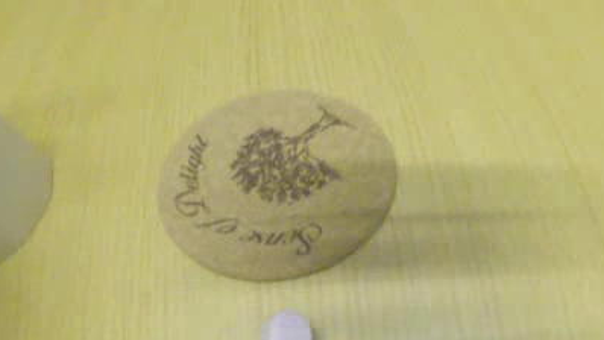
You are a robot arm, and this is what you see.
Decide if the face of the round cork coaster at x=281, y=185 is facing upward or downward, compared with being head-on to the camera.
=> up
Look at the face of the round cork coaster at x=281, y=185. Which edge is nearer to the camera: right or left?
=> right
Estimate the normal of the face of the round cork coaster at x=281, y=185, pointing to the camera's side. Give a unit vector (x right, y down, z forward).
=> (-0.10, -0.64, -0.76)
